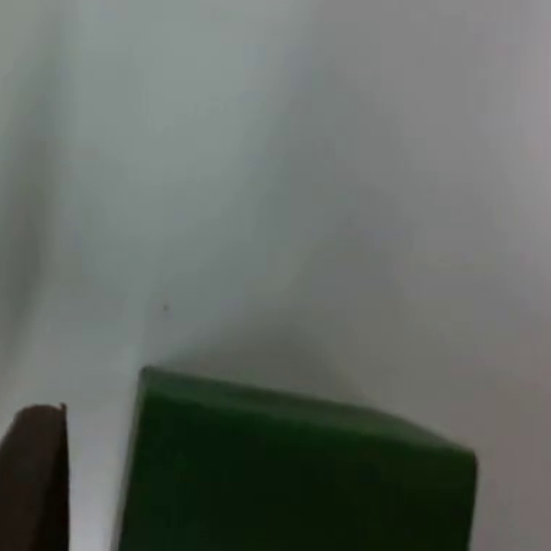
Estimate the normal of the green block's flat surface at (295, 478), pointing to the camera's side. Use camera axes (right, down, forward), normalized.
[0.13, -0.16, -0.98]
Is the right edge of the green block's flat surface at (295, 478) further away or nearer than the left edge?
further away
